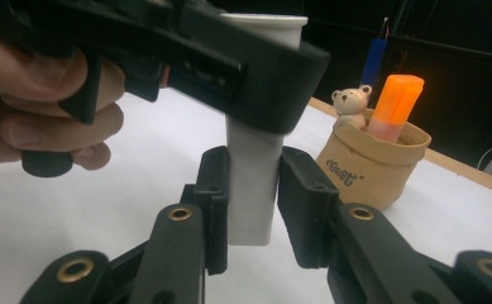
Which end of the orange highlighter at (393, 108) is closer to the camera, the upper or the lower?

Upper.

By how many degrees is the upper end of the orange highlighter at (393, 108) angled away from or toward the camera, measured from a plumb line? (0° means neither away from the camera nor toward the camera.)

Toward by 2°.

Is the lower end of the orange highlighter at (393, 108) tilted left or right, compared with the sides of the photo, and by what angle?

Left by 23°.

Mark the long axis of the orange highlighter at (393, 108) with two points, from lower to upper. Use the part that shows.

(380, 139) and (408, 74)

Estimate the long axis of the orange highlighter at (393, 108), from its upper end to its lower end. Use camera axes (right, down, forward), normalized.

x=-0.10, y=0.84, z=0.54

